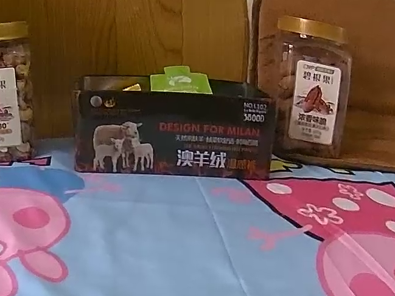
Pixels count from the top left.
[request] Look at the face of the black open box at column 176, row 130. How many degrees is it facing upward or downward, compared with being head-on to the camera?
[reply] Down by 15°.
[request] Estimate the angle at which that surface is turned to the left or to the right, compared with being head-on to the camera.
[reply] Right by 7°.
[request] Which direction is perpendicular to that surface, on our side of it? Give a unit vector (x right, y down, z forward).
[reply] x=0.15, y=0.29, z=-0.95
